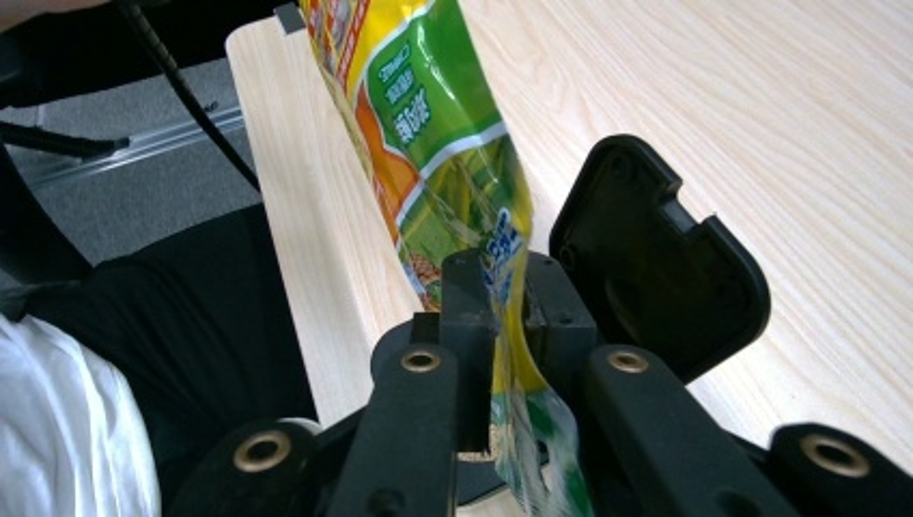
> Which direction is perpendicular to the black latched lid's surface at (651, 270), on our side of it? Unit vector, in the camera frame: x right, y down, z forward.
(-0.91, 0.24, -0.33)
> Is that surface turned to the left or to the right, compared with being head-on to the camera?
Left
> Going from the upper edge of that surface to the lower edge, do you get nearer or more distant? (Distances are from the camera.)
More distant
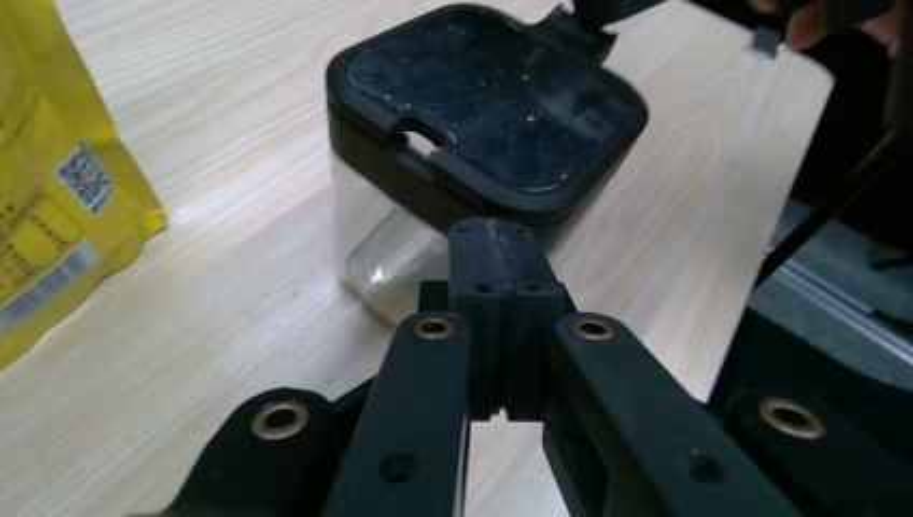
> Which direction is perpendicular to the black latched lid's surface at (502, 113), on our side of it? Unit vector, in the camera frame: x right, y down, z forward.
(0.16, -0.56, -0.82)
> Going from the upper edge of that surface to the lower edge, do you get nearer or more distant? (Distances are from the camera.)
Nearer
